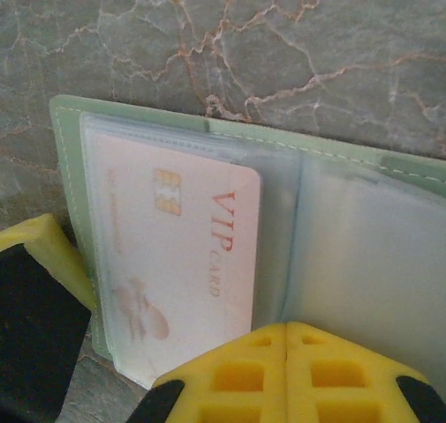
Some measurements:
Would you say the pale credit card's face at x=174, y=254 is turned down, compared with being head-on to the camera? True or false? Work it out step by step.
Normal (right, down, forward): [-0.59, 0.29, -0.75]
Result: true
